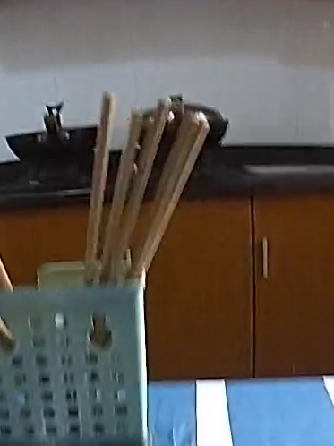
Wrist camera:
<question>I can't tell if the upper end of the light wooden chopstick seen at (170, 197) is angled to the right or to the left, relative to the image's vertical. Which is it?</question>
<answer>to the right</answer>
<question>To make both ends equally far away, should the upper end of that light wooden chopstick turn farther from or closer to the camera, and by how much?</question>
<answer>turn it 24° farther from the camera</answer>
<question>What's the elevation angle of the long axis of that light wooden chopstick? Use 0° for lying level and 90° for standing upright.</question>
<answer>60°</answer>
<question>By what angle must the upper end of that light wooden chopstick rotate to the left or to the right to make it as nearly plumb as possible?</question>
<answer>turn it 24° to the left</answer>
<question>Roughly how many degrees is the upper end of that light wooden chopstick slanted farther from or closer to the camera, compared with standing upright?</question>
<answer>21° closer to the camera</answer>
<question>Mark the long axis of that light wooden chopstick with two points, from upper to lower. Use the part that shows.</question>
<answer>(205, 114) and (135, 281)</answer>
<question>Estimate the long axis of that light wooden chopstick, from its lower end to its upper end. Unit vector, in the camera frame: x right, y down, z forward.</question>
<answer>x=0.35, y=-0.83, z=-0.44</answer>
